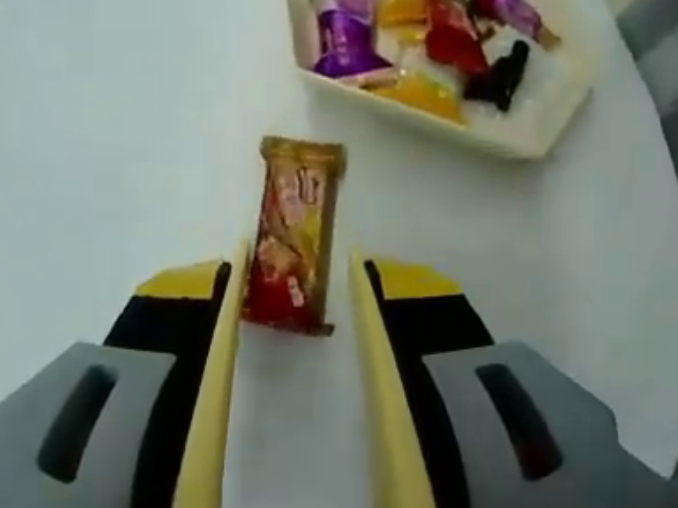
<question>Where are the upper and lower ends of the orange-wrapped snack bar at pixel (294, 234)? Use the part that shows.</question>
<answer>(308, 139) and (279, 329)</answer>
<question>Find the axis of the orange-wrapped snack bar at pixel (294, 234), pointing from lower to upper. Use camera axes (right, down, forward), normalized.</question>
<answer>[0.10, -0.97, 0.21]</answer>
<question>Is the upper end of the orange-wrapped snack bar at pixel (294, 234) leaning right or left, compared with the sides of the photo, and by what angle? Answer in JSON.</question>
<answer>{"direction": "right", "degrees": 9}</answer>
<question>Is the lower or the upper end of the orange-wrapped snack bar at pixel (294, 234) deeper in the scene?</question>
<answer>the upper end</answer>
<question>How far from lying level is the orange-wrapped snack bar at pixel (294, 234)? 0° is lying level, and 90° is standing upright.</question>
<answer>1°</answer>
